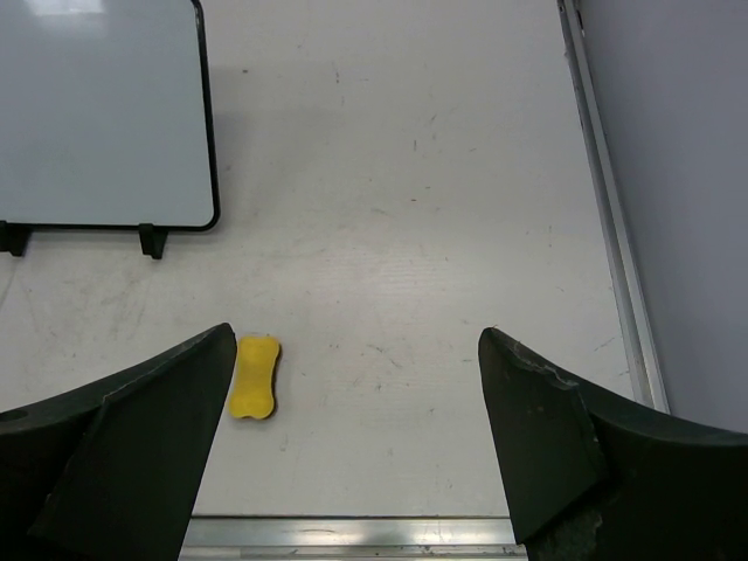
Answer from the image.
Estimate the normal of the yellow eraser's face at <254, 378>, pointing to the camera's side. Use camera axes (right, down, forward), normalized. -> (-0.05, -0.37, -0.93)
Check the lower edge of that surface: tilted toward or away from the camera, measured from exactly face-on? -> Toward the camera.
